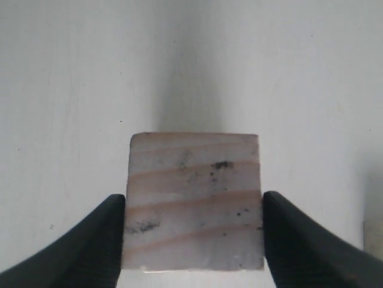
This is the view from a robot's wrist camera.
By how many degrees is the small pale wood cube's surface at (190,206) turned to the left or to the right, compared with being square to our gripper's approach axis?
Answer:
1 degree left
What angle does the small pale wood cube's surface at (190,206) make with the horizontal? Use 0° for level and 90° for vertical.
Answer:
1 degree
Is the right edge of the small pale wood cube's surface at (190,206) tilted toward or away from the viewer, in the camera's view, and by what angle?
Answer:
1 degree away
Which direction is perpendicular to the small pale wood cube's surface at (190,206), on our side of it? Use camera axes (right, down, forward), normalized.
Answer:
x=0.01, y=-0.22, z=-0.98
